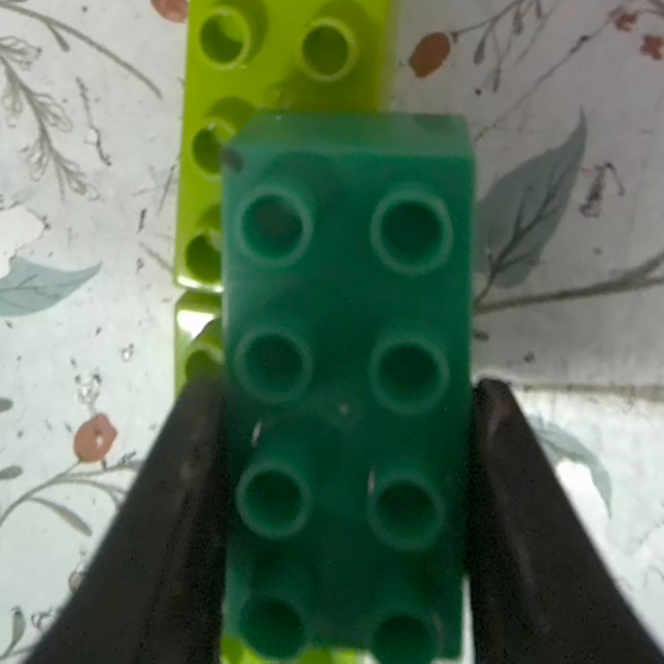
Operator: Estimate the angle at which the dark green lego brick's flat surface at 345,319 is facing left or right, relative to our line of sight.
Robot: 1 degree left.
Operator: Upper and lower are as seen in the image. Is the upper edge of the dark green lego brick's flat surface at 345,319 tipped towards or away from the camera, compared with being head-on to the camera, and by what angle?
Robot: 17 degrees towards the camera.
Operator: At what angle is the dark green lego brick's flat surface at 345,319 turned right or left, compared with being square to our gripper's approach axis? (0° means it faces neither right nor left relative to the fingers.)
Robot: 1 degree left.
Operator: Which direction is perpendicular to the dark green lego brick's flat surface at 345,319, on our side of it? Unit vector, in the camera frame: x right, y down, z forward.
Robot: (-0.04, 0.30, -0.95)
